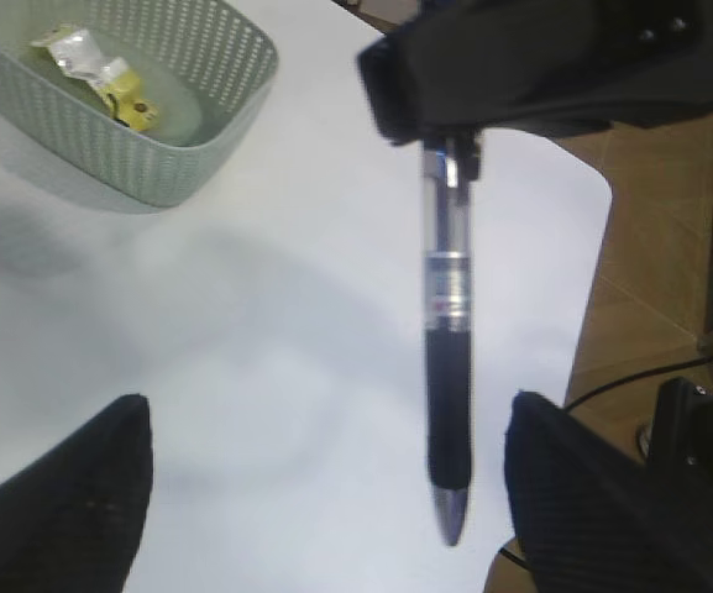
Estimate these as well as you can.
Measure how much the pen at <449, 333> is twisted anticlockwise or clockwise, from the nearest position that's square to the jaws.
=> 4° anticlockwise.
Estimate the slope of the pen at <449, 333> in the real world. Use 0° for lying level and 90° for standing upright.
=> 38°.
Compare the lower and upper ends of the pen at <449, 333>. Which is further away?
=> Lower.
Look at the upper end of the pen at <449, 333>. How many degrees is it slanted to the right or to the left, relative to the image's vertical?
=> 1° left.
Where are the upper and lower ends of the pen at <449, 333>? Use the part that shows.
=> <446, 134> and <452, 545>
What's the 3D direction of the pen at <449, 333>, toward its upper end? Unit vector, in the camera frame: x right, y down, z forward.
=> x=-0.05, y=-0.97, z=-0.26
